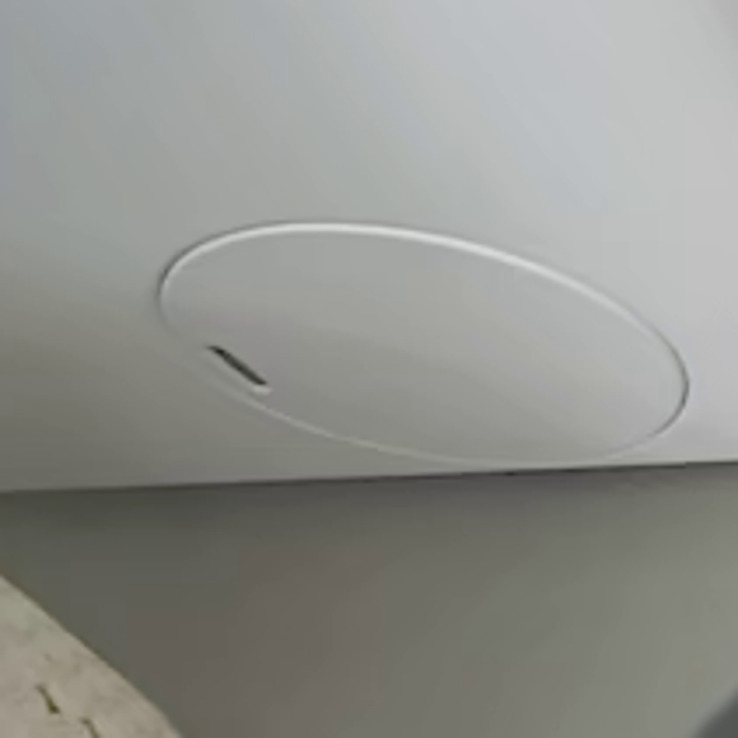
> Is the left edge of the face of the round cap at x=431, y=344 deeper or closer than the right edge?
Deeper.
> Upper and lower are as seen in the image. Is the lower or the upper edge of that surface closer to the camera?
Upper.
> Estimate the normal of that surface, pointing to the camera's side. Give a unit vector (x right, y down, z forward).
(-0.24, 0.87, -0.43)
